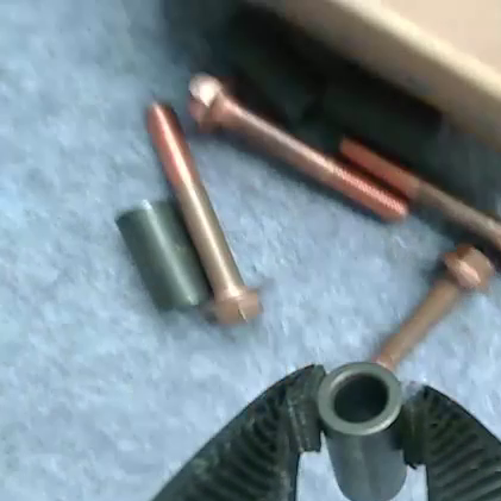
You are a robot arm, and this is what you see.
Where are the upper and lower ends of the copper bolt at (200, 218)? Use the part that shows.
(154, 103) and (241, 322)
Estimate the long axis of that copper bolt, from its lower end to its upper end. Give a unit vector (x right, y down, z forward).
(-0.35, -0.92, 0.15)
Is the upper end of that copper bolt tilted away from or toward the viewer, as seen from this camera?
away
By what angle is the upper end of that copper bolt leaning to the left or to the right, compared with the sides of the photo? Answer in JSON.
{"direction": "left", "degrees": 22}
